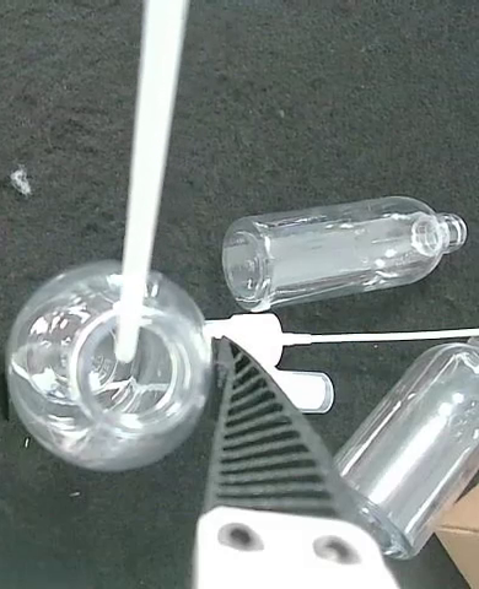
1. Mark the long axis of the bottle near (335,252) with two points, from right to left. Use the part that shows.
(465,227) and (224,273)
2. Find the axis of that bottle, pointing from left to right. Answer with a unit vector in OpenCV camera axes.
x=0.79, y=-0.17, z=0.58
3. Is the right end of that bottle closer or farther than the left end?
Farther
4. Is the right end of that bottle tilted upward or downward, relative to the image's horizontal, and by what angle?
Up by 11°
